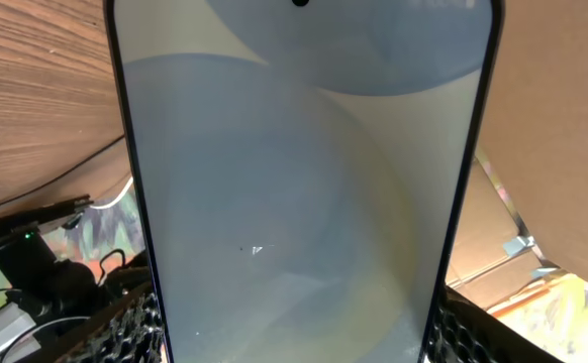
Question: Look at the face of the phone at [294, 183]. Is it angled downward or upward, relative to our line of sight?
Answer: downward

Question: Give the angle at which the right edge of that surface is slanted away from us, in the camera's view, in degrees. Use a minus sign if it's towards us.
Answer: -2

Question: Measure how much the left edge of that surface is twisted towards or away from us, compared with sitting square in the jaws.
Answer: 1° away from us

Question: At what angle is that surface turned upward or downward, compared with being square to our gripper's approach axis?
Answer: 6° upward

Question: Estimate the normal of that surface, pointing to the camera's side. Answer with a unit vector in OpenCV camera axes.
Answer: [-0.04, 0.35, -0.94]

